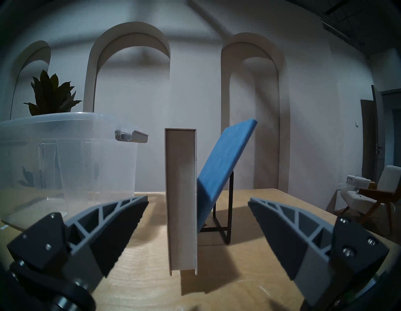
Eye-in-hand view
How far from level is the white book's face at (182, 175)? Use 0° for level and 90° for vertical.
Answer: 88 degrees.
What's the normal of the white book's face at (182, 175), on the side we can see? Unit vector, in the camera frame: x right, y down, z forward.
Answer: x=0.19, y=0.05, z=-0.98
